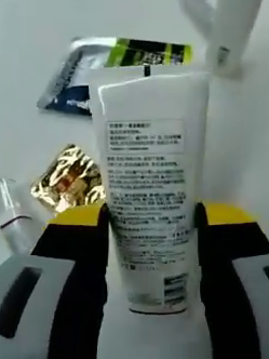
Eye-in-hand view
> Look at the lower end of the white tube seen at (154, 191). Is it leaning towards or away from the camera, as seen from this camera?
Away
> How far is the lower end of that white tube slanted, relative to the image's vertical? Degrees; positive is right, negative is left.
2
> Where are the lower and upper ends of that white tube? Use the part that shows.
(157, 314) and (149, 66)
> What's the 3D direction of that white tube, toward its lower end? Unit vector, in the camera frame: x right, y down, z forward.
[0.05, 0.91, 0.42]
